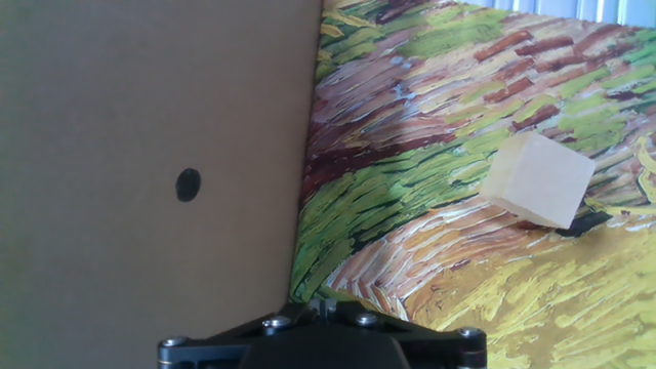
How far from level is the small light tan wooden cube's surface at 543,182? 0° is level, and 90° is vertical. 1 degree
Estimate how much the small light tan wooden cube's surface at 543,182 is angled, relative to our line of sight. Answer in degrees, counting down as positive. -1
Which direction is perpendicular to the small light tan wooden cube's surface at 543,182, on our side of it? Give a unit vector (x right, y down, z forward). (0.00, -0.01, -1.00)
